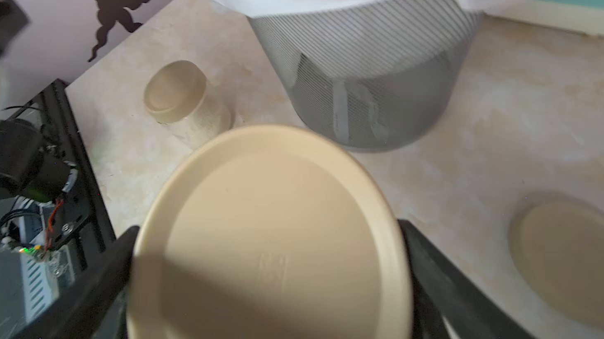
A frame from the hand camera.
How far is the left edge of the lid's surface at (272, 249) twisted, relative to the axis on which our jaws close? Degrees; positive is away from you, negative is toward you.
6

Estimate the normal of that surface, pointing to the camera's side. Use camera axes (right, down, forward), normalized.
(-0.01, -0.22, -0.98)

